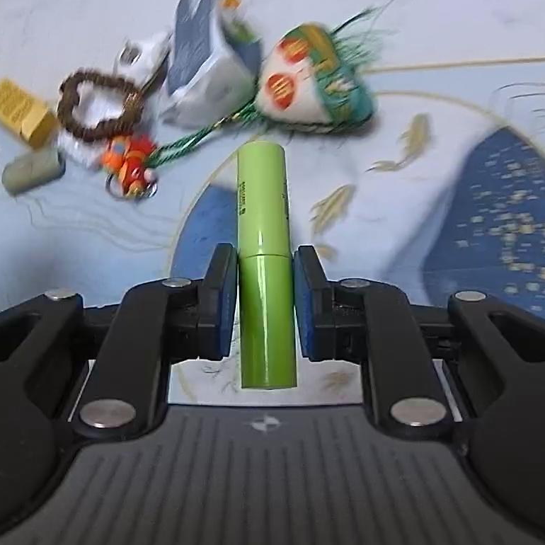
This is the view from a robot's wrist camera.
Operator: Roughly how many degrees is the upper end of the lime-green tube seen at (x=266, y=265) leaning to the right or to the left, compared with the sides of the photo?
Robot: to the left by 2 degrees
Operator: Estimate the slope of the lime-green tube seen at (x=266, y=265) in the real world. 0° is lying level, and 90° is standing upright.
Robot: 1 degree
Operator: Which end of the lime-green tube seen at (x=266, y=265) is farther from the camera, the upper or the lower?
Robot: the upper end
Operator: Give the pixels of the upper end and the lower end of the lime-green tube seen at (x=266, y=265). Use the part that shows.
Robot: (x=261, y=140) and (x=270, y=390)
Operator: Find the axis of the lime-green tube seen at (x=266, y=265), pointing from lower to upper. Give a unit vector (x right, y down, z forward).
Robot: [-0.04, -0.94, 0.35]
